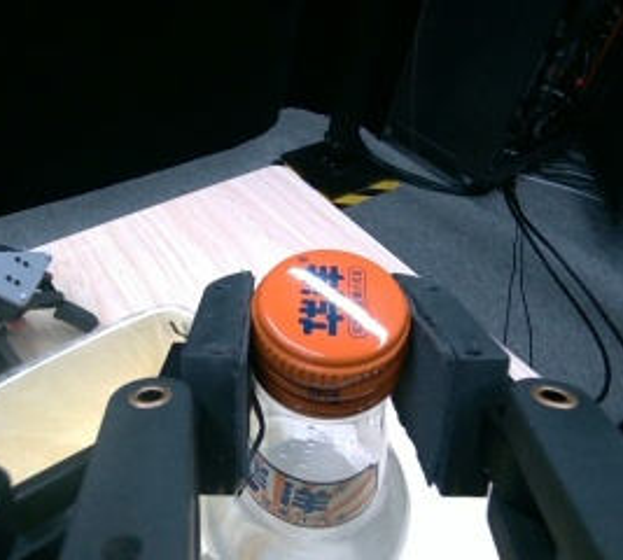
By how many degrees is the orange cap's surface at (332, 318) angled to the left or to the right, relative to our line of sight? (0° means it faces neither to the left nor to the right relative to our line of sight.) Right by 7 degrees
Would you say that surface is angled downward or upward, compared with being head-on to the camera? Up
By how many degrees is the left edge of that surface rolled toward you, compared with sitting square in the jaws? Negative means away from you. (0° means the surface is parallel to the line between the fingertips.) 0
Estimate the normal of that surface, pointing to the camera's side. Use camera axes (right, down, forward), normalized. (0.06, -0.73, -0.68)
